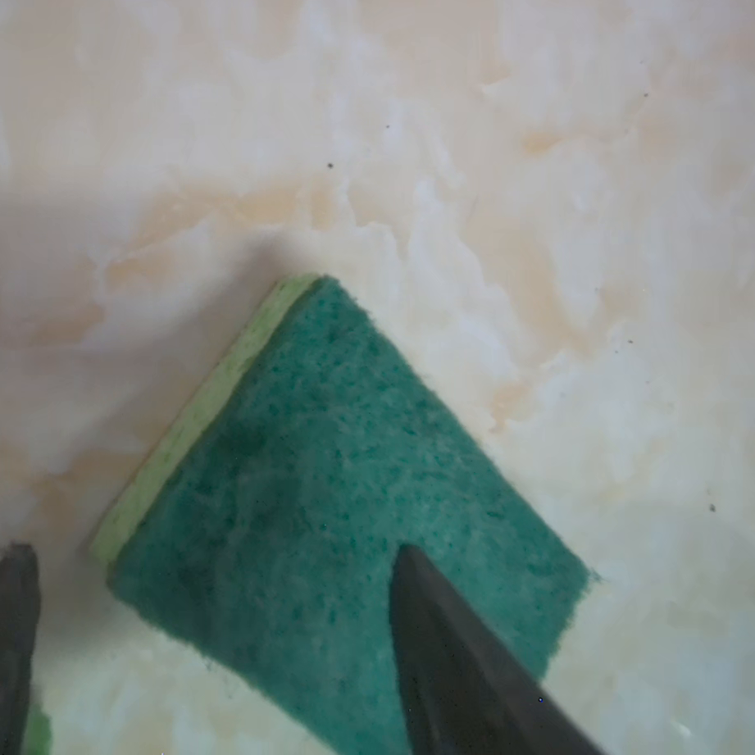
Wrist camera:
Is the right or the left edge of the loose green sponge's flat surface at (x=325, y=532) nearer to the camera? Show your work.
Normal (right, down, forward): x=0.64, y=0.16, z=-0.75
Result: left
